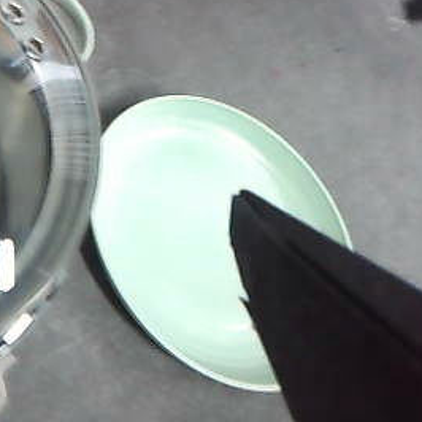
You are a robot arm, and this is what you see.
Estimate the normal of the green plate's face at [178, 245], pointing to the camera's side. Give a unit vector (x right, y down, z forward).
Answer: (0.52, -0.41, -0.75)
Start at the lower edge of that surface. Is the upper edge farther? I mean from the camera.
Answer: yep
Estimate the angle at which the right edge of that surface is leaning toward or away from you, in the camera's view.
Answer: away from me by 32 degrees
